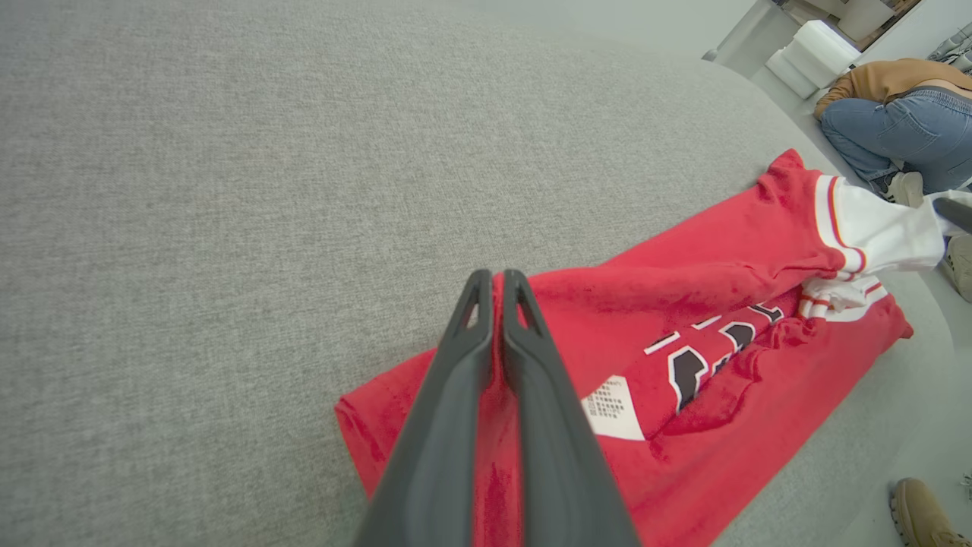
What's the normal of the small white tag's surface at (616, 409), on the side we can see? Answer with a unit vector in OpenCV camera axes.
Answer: [0.41, -0.48, -0.78]
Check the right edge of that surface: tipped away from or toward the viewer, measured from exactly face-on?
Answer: away
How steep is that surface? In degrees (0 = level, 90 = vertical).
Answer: 5°
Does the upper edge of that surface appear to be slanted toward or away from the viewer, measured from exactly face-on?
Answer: away
